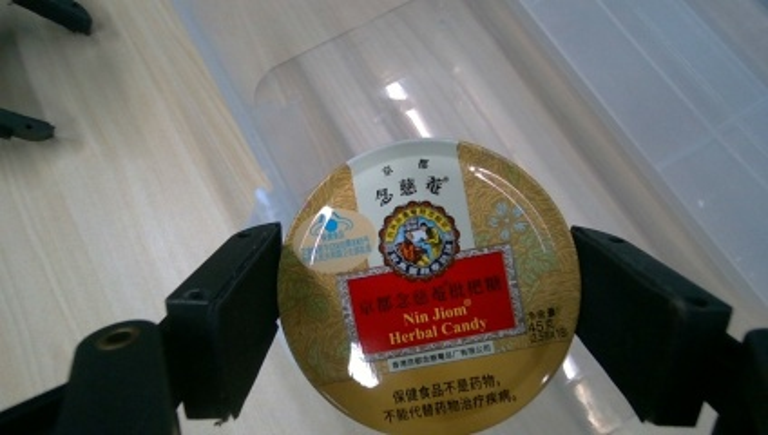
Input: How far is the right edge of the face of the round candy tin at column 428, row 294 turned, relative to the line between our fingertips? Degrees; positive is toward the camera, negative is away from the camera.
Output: 2
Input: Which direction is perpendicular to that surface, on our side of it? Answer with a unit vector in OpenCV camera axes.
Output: x=-0.02, y=-0.04, z=-1.00
